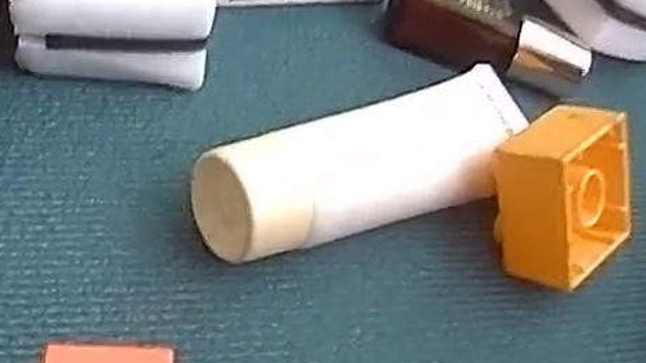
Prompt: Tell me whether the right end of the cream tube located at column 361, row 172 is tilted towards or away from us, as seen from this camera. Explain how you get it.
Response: Ends: right column 524, row 117; left column 197, row 226
Axis, left to right (right, down, forward): (0.74, -0.24, 0.63)
Result: away

